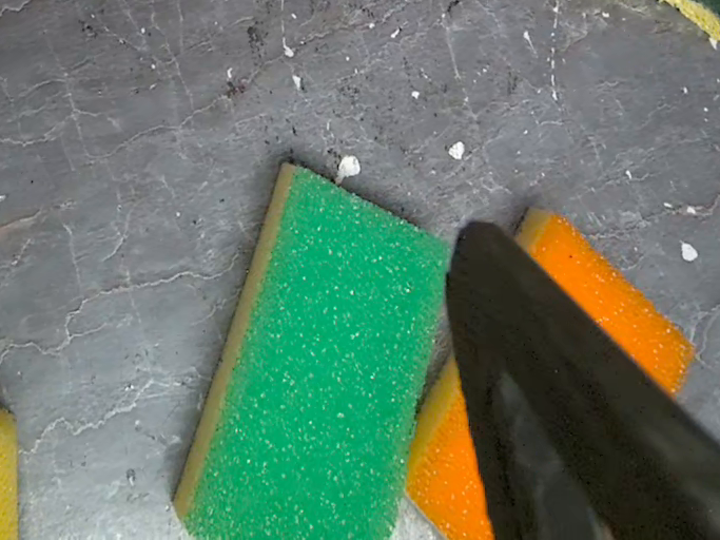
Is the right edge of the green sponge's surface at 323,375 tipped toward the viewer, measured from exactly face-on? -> nope
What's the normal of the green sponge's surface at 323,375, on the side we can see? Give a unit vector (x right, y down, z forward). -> [0.38, 0.06, -0.92]
